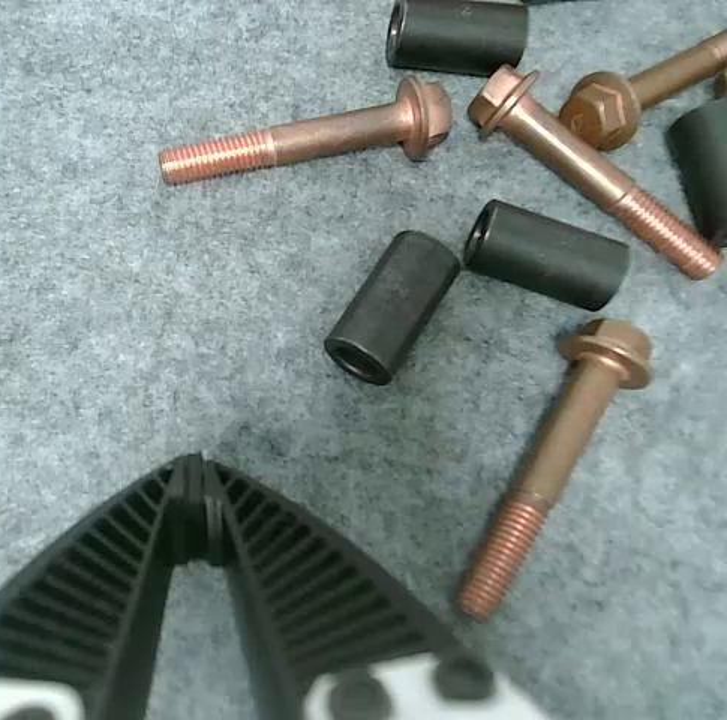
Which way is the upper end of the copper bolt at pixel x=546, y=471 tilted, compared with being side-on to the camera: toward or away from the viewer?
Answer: Away.
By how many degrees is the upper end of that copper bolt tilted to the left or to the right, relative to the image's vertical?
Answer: Right by 28 deg.
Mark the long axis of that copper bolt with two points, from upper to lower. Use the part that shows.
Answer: x=625, y=322 and x=470, y=616
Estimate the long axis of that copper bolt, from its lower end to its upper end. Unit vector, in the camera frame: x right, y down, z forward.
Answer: (0.49, -0.82, 0.28)
